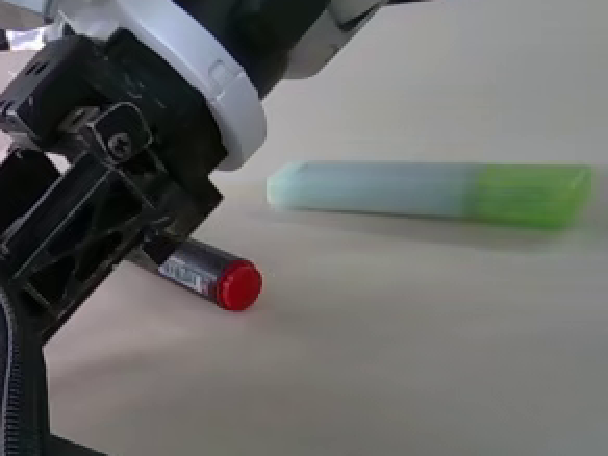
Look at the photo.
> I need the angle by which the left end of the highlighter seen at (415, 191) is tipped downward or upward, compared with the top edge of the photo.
up by 3°
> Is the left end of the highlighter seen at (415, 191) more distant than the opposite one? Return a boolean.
true
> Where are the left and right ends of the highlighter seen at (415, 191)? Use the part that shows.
(268, 183) and (587, 201)
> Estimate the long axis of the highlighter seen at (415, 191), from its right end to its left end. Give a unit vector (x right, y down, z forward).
(-0.93, -0.13, 0.36)
